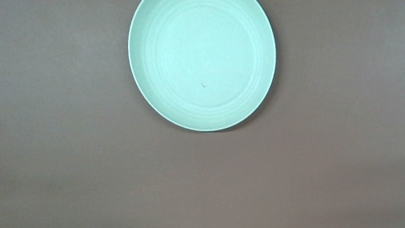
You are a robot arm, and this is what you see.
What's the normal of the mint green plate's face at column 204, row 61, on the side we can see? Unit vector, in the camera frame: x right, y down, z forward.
x=-0.20, y=0.05, z=-0.98

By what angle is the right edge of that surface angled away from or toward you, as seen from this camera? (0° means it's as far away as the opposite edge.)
11 deg toward me

